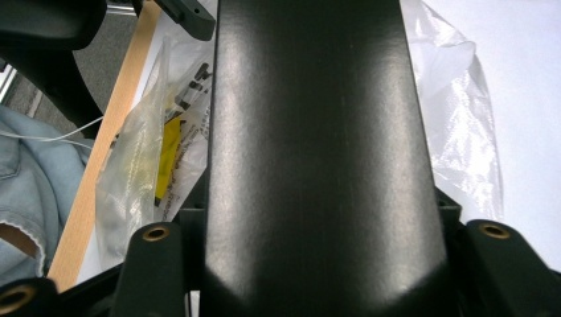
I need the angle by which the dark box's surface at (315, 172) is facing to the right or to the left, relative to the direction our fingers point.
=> 0°
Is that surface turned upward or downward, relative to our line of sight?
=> upward
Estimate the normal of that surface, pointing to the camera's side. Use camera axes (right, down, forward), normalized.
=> [0.01, -0.32, -0.95]
